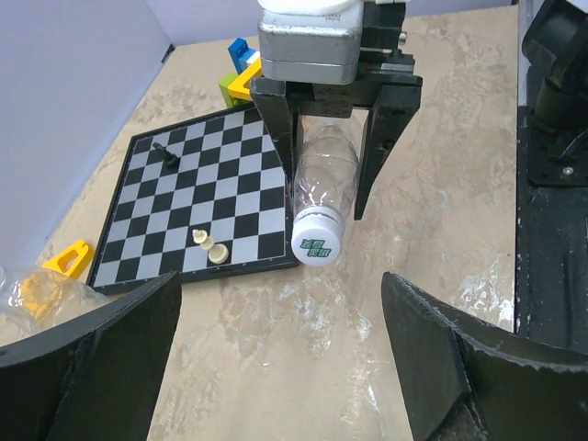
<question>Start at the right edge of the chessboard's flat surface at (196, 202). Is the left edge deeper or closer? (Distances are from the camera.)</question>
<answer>Deeper</answer>
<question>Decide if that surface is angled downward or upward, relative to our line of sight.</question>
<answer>Up</answer>
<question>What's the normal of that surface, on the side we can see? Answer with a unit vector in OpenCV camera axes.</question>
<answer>[-0.31, -0.51, -0.80]</answer>
